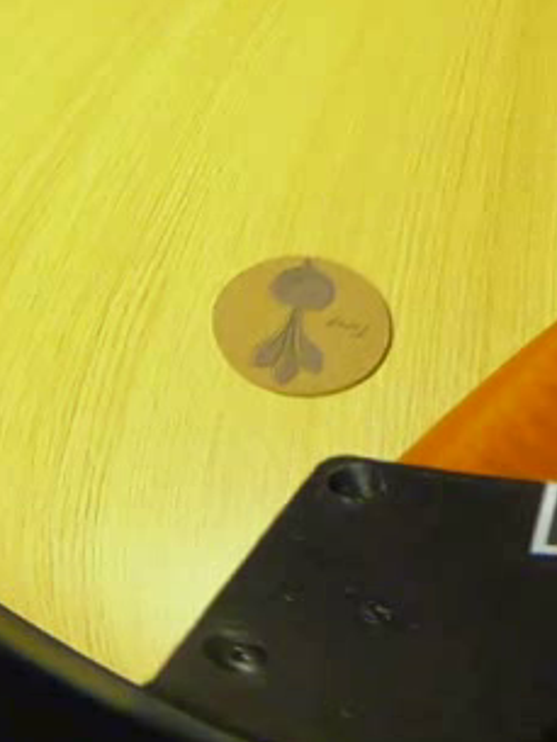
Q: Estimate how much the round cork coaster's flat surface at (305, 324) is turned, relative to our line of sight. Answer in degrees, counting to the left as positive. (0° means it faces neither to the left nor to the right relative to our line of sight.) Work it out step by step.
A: Normal (right, down, forward): (-0.25, -0.37, -0.89)
Result: 14
